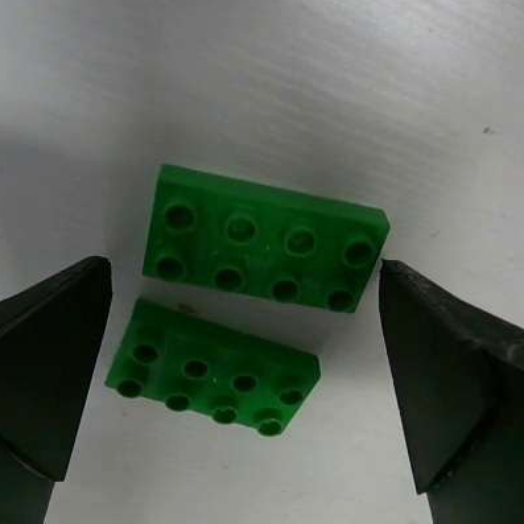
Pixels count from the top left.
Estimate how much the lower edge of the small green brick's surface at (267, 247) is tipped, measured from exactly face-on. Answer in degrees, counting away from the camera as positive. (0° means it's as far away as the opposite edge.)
32
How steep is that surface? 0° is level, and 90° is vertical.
1°
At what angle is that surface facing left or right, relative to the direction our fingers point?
2° right
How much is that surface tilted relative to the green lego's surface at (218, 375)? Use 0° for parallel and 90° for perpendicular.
2°
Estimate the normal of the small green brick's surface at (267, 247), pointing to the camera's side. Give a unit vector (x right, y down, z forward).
[0.03, 0.55, -0.84]
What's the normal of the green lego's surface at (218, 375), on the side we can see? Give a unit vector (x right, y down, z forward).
[0.06, 0.52, -0.85]
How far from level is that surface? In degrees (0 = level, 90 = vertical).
4°
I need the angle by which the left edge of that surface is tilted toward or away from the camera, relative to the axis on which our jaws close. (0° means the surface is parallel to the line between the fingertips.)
4° toward
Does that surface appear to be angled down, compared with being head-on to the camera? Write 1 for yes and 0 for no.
1
